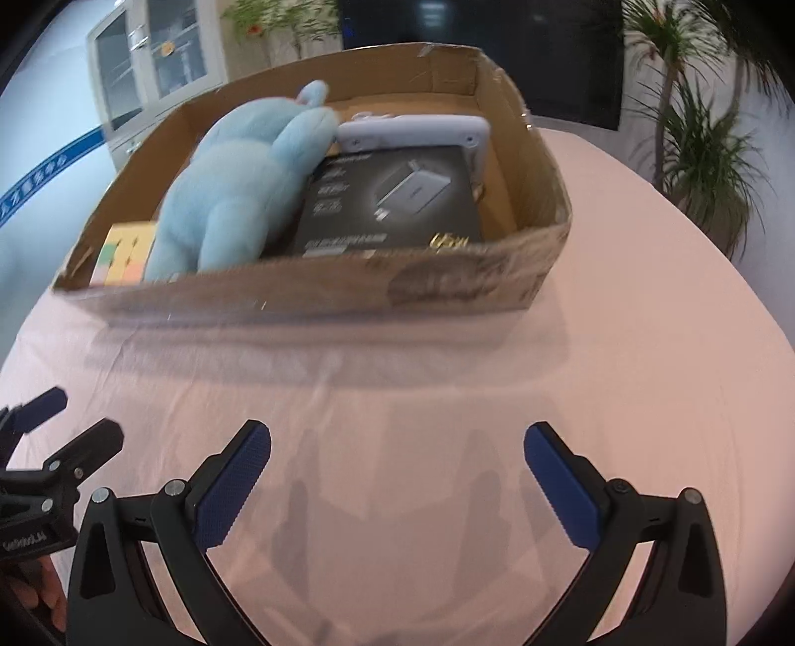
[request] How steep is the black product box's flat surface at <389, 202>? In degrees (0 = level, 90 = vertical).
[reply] 19 deg
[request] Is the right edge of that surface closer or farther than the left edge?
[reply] closer
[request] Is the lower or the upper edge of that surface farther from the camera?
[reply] upper
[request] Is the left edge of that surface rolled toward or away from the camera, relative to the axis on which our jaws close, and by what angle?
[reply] 6 deg away
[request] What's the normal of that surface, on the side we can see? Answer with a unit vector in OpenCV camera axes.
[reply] [-0.09, -0.40, -0.91]
